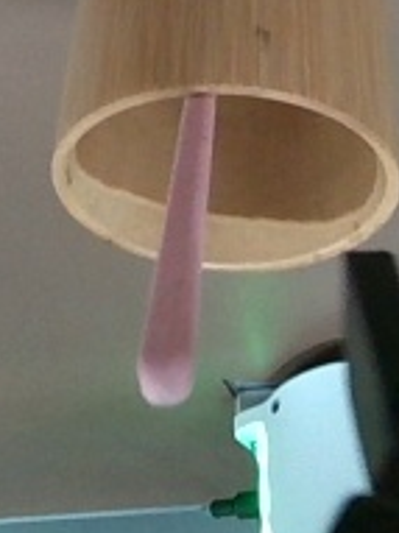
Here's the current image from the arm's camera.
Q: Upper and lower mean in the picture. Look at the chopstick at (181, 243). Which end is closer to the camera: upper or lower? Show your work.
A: Ends: lower (161, 406); upper (200, 92)
Axis, upper to lower (right, down, forward): (-0.07, 0.68, -0.73)
Result: lower
